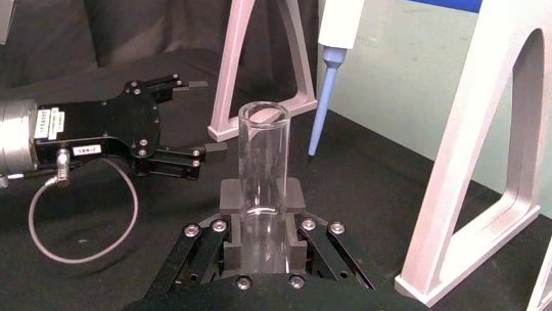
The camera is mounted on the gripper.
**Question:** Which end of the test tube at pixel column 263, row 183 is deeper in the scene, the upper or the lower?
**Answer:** lower

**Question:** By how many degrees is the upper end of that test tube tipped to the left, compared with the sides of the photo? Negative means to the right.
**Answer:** 0

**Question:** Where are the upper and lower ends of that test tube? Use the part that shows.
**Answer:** column 263, row 101 and column 264, row 273

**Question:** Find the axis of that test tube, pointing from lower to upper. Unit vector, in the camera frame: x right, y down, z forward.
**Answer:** x=0.01, y=-0.86, z=-0.51

